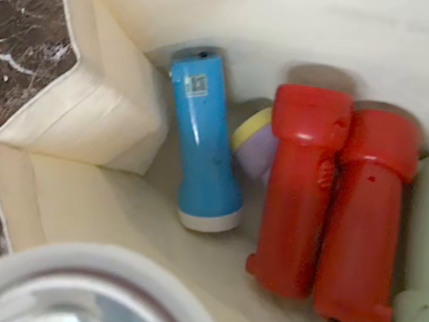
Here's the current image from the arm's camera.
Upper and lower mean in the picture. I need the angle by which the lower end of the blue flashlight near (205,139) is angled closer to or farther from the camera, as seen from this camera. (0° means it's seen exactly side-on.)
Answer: 13 deg farther
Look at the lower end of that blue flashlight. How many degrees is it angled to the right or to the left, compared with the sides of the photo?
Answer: 5 deg right
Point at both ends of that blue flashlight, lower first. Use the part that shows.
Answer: (214,232) and (197,50)
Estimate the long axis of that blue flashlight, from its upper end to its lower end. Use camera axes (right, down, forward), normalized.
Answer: [0.07, 0.96, 0.26]
